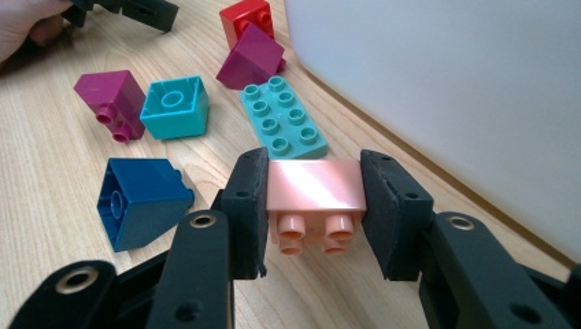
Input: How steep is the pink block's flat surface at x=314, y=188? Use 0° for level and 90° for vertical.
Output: 9 degrees
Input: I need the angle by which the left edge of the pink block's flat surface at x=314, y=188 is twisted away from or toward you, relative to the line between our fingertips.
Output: 2 degrees toward me
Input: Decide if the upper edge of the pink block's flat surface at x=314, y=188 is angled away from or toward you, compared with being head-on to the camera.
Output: away from me
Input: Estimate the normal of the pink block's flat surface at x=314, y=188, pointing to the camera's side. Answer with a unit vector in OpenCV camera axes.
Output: [0.04, -0.59, -0.81]
